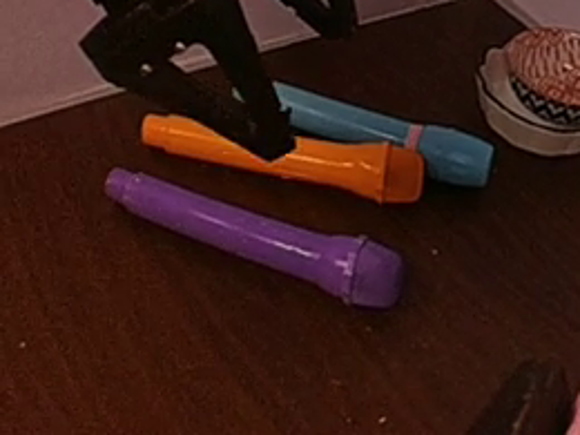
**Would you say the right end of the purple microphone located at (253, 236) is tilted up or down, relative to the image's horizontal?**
down

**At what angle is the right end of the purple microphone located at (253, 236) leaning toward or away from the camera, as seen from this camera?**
22° toward

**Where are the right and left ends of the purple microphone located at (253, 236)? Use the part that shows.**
(402, 283) and (107, 180)

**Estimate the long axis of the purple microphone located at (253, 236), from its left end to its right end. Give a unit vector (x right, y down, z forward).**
x=0.91, y=0.26, z=-0.33

